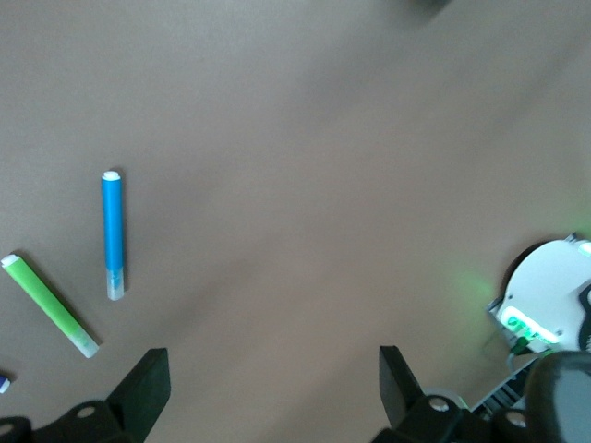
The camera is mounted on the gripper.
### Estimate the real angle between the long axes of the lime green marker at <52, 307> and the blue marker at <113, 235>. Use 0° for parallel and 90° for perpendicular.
28 degrees.

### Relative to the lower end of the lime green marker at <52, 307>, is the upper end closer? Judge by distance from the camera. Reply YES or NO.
YES

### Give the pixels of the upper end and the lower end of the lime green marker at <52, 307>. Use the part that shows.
<6, 256> and <94, 354>

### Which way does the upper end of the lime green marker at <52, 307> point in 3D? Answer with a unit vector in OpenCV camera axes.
x=-0.31, y=-0.83, z=-0.47

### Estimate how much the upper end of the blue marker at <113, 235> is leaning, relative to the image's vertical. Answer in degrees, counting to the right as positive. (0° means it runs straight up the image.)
-2

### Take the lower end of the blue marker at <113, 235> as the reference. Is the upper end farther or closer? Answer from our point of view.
Closer.

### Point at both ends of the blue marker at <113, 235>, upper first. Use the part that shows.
<111, 171> and <115, 300>

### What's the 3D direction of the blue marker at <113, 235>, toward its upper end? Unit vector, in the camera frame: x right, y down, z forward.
x=0.15, y=-0.92, z=-0.35

